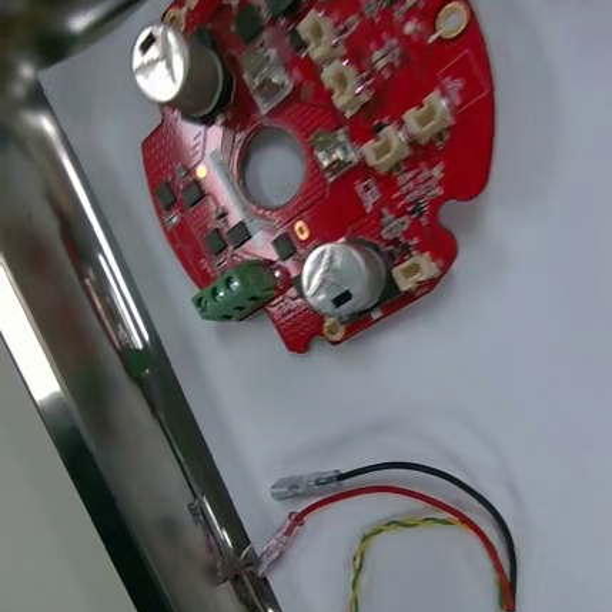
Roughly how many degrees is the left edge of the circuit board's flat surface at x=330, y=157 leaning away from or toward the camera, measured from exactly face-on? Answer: Away by 24°.
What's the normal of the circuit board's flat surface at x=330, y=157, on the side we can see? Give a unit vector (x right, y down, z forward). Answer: [-0.44, 0.10, -0.89]
